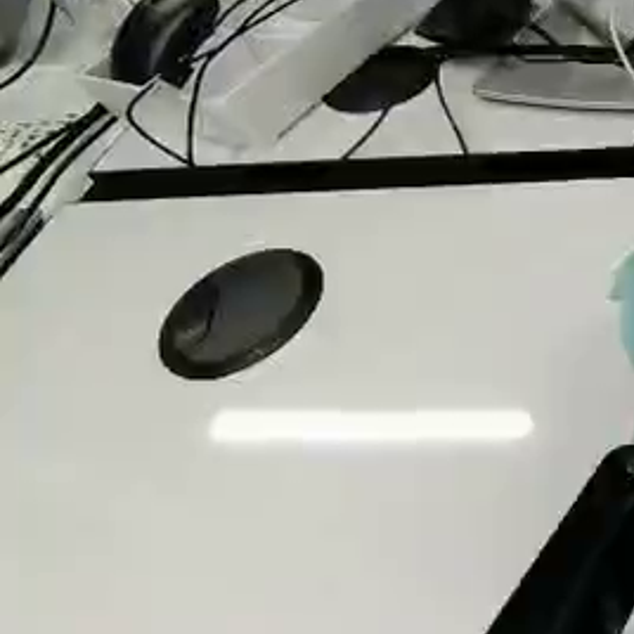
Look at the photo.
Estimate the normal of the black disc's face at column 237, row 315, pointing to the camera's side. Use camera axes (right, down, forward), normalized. [-0.50, -0.53, -0.69]
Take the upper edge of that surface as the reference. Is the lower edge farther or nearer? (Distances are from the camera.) nearer
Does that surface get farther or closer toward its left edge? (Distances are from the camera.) farther
